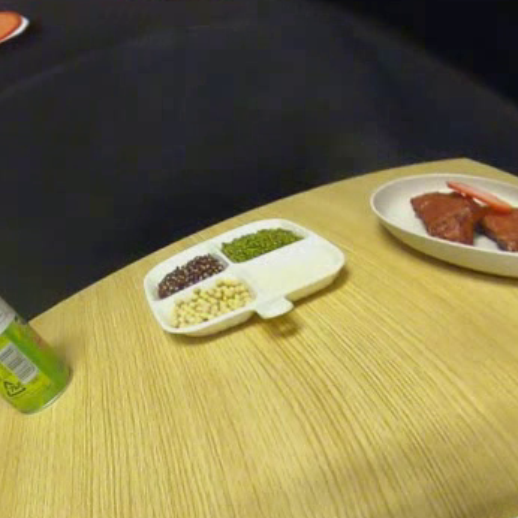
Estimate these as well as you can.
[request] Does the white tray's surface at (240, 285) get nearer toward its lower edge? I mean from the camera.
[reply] yes
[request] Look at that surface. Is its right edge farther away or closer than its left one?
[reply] closer
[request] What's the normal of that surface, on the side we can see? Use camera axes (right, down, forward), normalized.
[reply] (-0.42, -0.81, -0.41)
